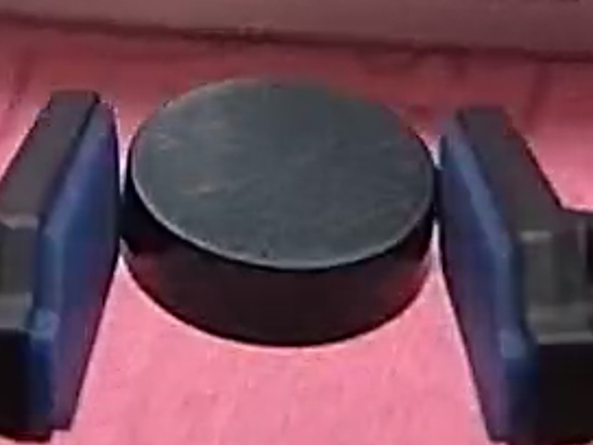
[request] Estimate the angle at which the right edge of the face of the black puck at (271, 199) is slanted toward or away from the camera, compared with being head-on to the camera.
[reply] Away by 2 deg
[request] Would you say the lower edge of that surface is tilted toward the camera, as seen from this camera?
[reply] Yes
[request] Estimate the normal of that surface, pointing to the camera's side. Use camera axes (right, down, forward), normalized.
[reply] x=0.03, y=-0.74, z=-0.67
